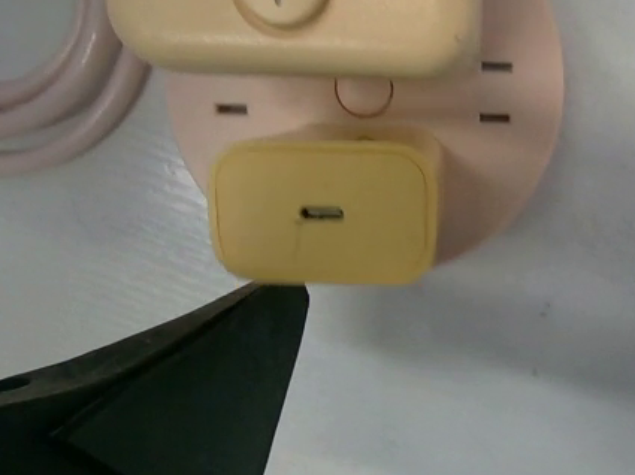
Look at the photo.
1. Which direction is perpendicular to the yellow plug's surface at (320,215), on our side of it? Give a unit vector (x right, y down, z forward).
(-0.30, 0.22, -0.93)
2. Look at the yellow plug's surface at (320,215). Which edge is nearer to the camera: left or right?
the right edge
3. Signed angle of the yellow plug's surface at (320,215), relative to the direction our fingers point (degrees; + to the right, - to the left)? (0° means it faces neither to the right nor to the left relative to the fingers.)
-1
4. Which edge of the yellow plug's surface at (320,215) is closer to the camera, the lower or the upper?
the upper edge
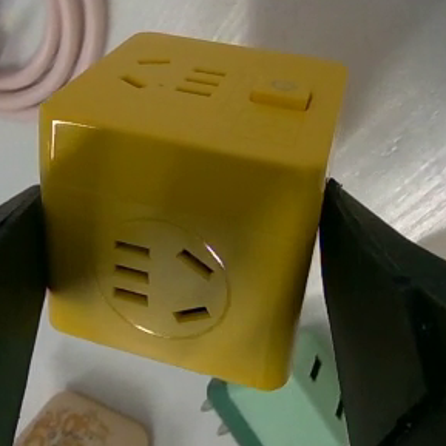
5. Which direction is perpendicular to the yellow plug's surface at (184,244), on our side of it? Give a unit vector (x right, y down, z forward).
(-0.25, 0.53, -0.81)
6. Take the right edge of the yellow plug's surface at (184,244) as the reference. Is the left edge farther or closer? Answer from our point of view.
farther
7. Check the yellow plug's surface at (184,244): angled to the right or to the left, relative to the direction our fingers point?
left
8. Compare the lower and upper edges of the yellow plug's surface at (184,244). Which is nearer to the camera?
the upper edge
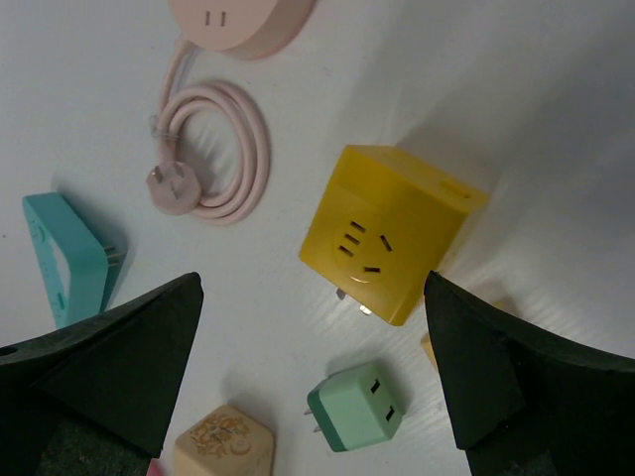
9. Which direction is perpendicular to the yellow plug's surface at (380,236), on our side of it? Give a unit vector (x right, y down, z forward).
(-0.52, 0.17, -0.84)
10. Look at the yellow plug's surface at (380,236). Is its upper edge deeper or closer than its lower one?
closer
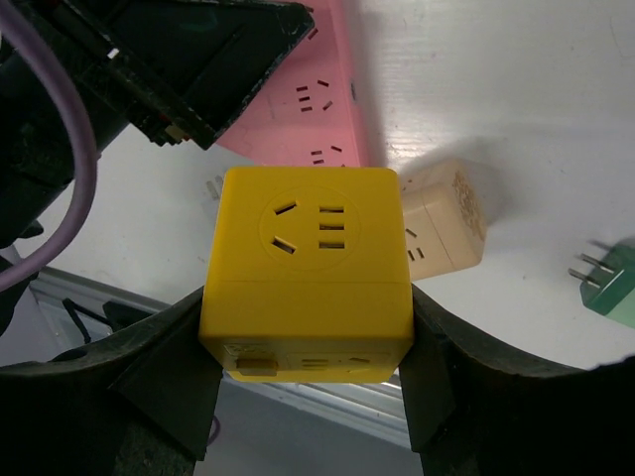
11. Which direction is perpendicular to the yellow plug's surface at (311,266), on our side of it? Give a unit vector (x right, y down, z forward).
(-0.01, -0.51, -0.86)
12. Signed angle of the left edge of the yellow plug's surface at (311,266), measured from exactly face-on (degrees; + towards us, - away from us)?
-1
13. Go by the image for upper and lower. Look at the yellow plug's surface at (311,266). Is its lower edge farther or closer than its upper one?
closer
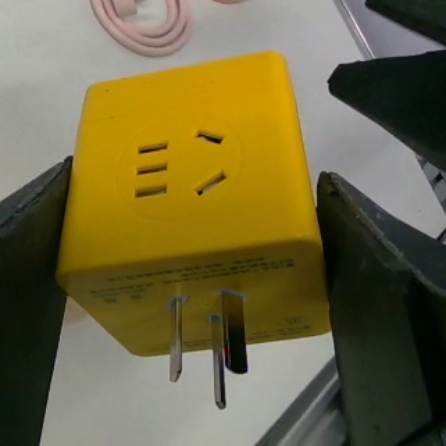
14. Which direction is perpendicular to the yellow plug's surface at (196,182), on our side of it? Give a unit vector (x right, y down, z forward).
(-0.17, -0.48, -0.86)
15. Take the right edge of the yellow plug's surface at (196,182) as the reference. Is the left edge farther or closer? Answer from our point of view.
farther
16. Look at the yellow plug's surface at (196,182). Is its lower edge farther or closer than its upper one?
closer
